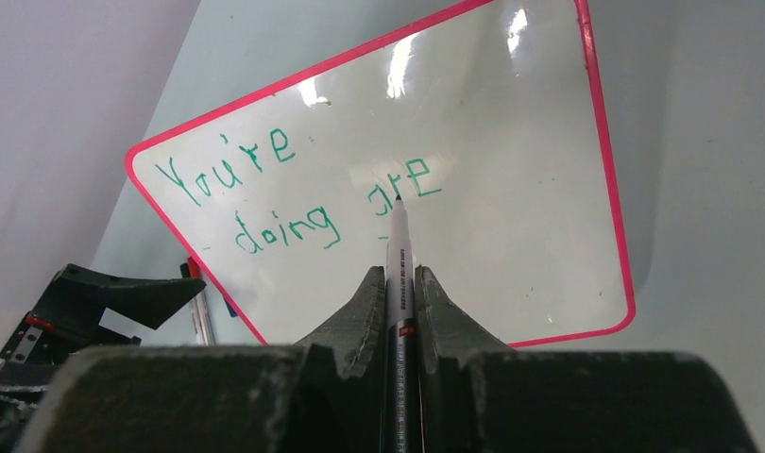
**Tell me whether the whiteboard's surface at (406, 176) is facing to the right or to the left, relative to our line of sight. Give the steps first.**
Normal (right, down, forward): (-0.19, 0.55, -0.81)
Result: left

